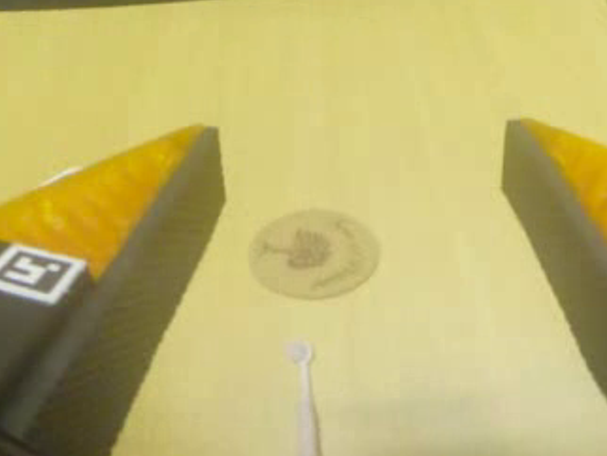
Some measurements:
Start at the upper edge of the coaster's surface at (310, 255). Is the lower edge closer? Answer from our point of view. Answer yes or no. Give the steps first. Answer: Normal (right, down, forward): [-0.17, -0.57, -0.80]
Result: yes
